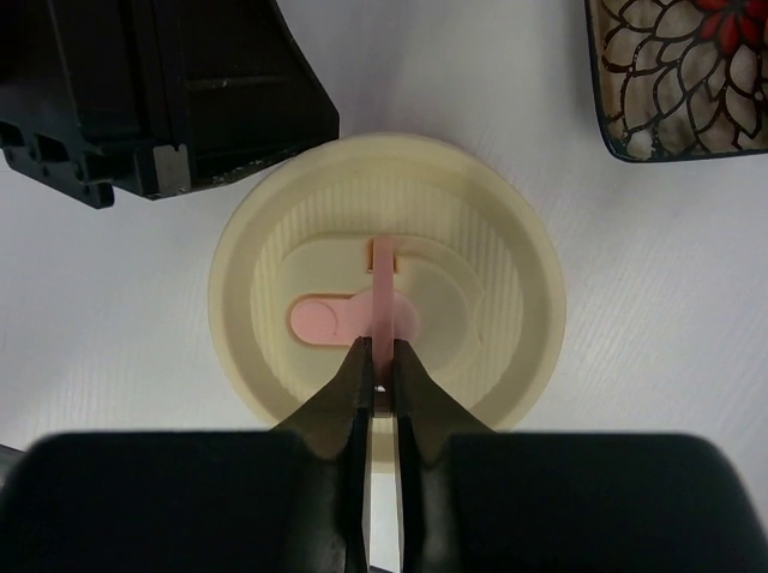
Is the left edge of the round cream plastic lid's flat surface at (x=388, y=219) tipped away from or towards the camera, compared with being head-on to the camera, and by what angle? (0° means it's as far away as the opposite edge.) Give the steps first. Normal (right, down, forward): [-0.08, 0.27, -0.96]
Result: Away from the camera by 4 degrees.
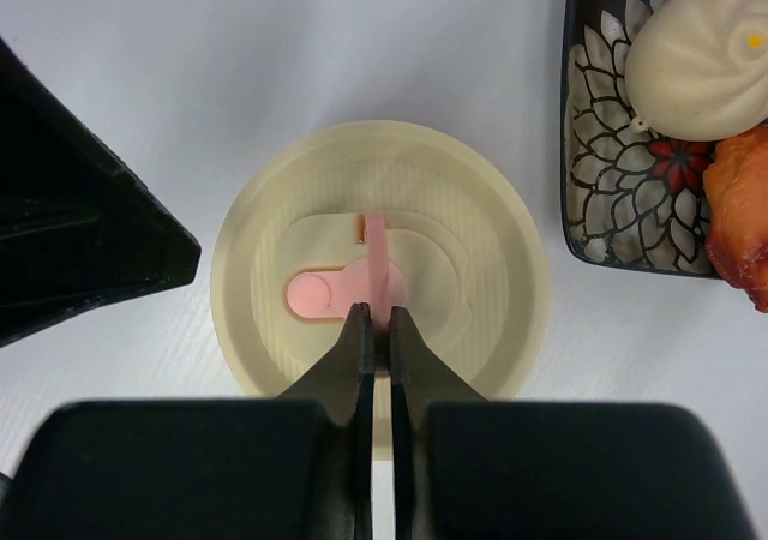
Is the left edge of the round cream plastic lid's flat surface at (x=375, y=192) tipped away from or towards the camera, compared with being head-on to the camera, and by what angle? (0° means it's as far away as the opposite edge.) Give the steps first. Normal (right, down, forward): [-0.11, 0.05, -0.99]
Result: Away from the camera by 8 degrees.
